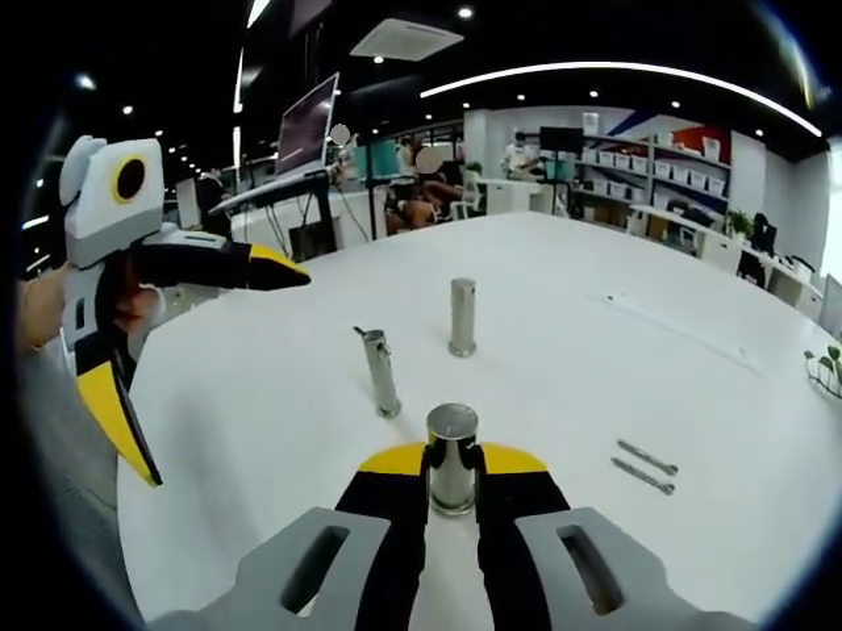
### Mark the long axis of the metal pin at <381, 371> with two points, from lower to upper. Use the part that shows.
<391, 417> and <372, 324>

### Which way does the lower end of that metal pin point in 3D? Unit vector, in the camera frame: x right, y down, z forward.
[0.07, 0.88, 0.48]

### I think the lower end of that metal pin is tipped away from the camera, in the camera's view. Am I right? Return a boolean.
True

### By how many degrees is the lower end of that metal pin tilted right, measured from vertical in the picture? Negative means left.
12

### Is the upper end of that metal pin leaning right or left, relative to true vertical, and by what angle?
0 deg

